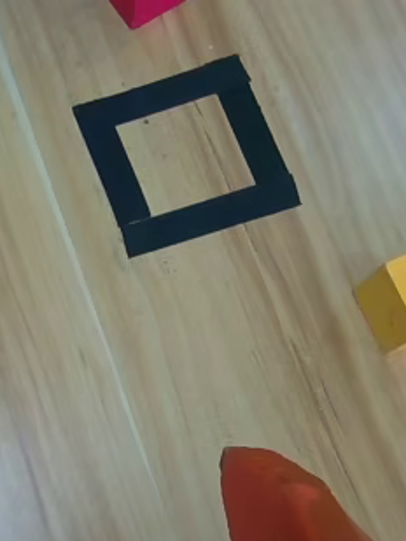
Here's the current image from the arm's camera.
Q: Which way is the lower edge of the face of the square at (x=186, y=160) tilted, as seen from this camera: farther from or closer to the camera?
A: Closer to the camera
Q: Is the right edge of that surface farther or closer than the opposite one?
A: Farther
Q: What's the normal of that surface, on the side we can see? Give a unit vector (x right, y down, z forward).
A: (0.18, -0.38, -0.91)
